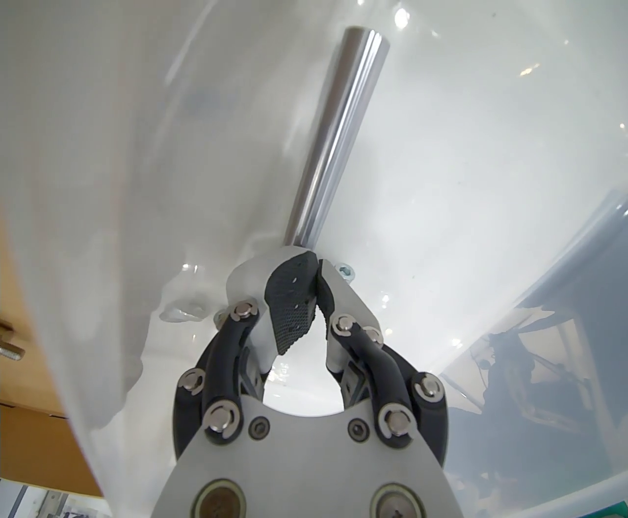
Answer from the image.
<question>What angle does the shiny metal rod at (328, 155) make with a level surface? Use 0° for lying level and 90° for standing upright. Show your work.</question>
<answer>Ends: lower (297, 248); upper (371, 29)
Axis, upper to lower (right, down, forward): [-0.32, 0.82, 0.47]
Up: [0.07, 0.55, -0.83]
Result: 2 deg</answer>
